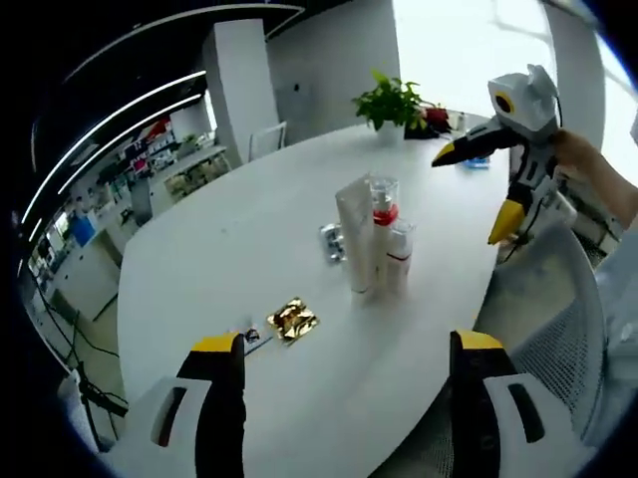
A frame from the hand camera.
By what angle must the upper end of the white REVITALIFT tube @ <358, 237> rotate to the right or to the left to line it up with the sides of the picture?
Turn it 3° right
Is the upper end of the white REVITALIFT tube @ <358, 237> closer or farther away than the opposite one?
Closer
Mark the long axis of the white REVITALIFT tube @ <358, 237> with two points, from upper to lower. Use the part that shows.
<354, 175> and <361, 299>
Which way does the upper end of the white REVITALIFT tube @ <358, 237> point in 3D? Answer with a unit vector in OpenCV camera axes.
(-0.15, -0.82, -0.55)
